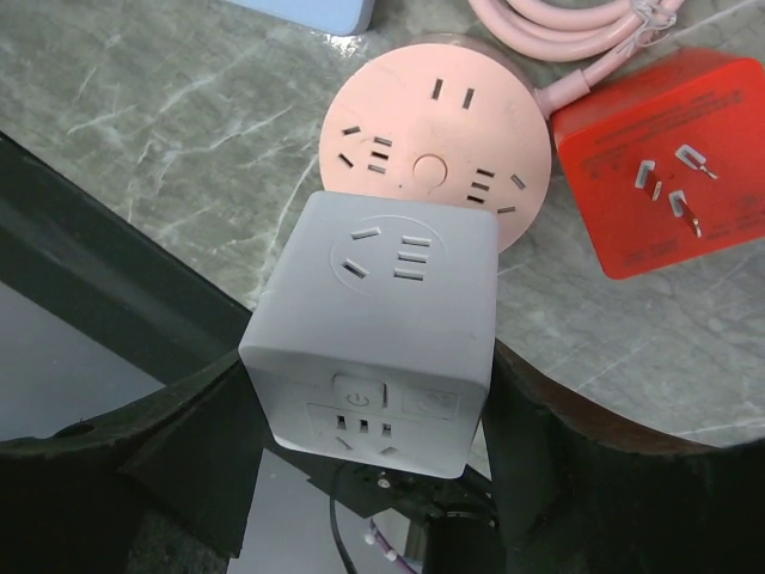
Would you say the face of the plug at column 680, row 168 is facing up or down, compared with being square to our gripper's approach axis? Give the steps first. Normal (right, down, forward): x=-0.24, y=0.50, z=-0.83
Fingers: x=0.02, y=-0.77, z=0.64
Result: Up
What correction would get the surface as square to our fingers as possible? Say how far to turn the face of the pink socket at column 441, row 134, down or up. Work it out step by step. Normal (right, down, forward): x=-0.22, y=0.54, z=-0.81
Fingers: x=0.02, y=-0.77, z=0.64
Result: Turn it 17 deg down
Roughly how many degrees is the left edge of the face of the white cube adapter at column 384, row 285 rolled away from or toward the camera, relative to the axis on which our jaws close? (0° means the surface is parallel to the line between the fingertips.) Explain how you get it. Normal (right, down, forward): x=-0.01, y=-0.62, z=-0.78
Line between the fingertips: x=1.00, y=0.00, z=-0.03
Result: 1 deg toward the camera
